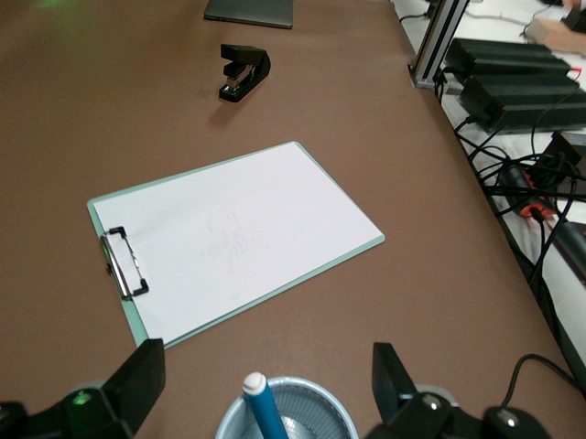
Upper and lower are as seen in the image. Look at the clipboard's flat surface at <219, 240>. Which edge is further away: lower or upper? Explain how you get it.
Normal (right, down, forward): (0.13, -0.65, -0.75)
Result: the upper edge
